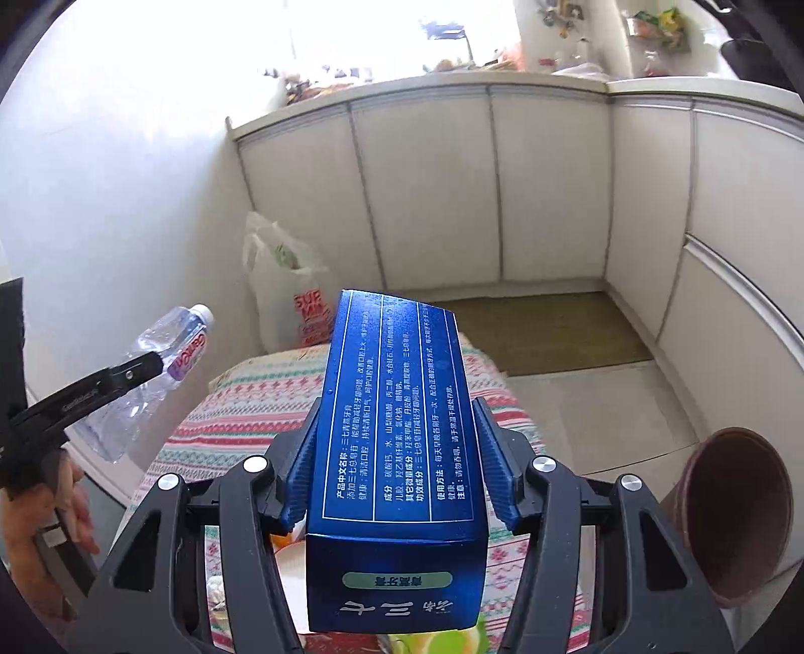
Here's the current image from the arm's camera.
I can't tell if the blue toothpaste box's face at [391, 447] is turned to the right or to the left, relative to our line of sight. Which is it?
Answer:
To the right.
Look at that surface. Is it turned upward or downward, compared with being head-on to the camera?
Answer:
Upward.
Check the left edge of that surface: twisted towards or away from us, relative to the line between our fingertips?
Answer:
Towards us.
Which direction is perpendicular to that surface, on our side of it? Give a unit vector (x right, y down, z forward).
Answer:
x=0.17, y=-0.74, z=-0.66
